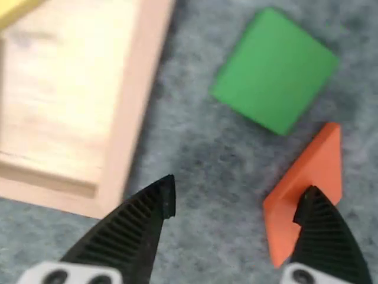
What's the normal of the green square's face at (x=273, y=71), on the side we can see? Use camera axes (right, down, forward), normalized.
[0.06, 0.36, -0.93]
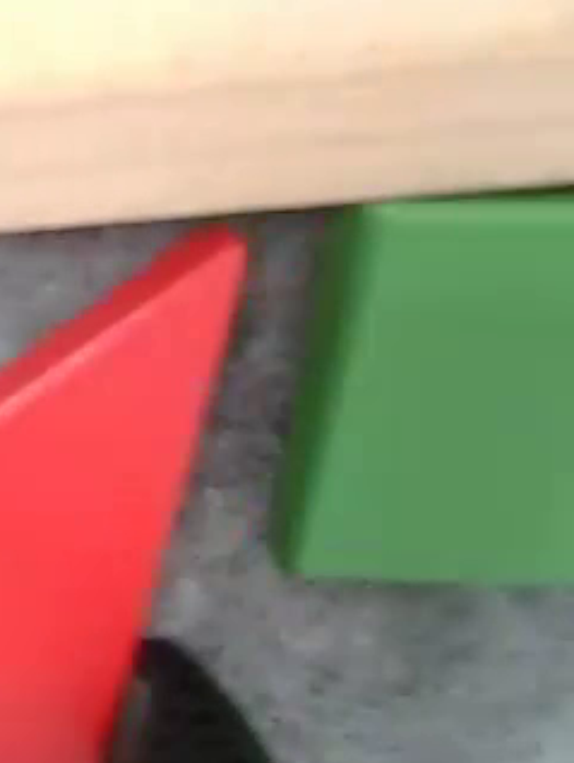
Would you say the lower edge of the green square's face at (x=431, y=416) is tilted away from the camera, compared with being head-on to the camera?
yes
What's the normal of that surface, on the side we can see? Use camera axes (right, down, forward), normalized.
[0.33, 0.42, -0.85]
